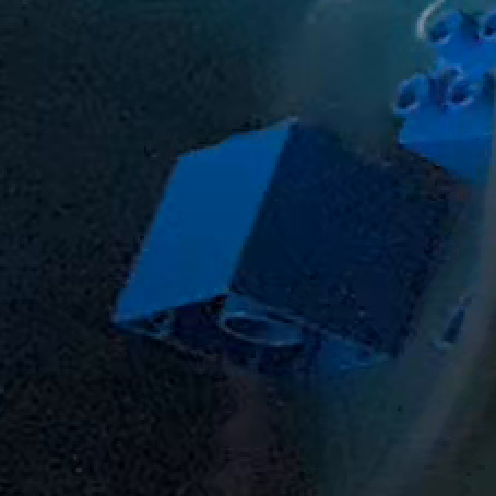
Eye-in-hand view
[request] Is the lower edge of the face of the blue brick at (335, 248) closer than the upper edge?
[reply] yes
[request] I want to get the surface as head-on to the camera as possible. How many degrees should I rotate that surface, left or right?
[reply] turn it 35° left
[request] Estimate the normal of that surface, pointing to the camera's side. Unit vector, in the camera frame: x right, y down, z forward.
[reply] [0.53, -0.20, -0.82]
